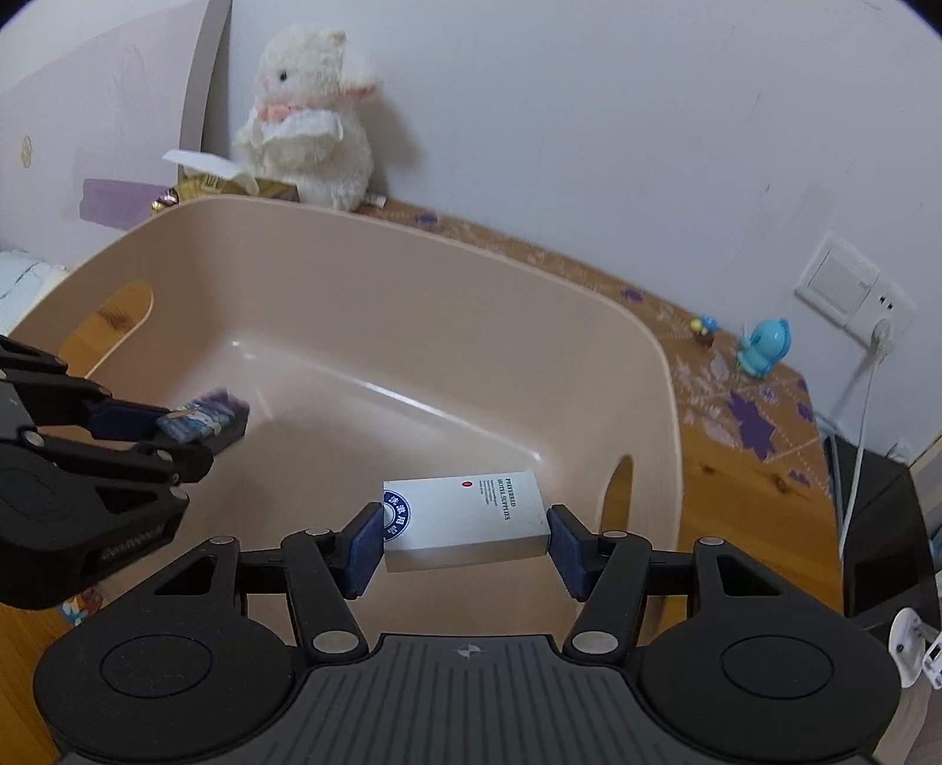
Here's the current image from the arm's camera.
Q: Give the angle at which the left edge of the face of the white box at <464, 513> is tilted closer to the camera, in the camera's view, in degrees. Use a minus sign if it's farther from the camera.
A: 0
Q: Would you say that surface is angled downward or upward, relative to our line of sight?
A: up
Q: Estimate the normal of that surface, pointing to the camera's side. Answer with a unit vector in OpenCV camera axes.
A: [0.01, -0.74, -0.68]
